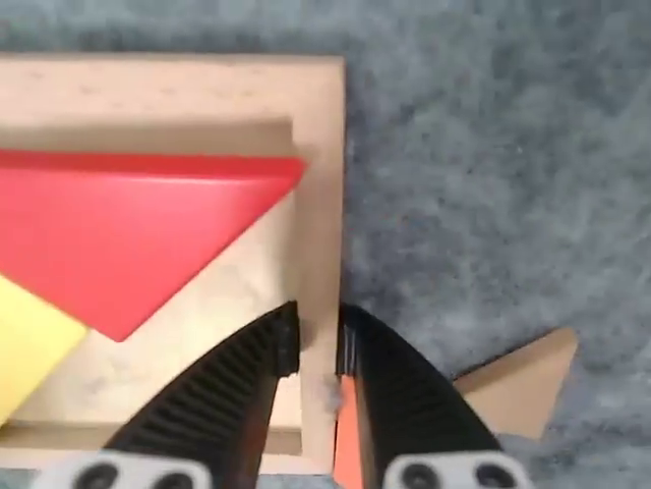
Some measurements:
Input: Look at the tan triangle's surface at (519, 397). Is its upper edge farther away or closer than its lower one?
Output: closer
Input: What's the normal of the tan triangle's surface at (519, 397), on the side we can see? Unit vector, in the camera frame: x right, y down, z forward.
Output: [-0.02, 0.49, -0.87]
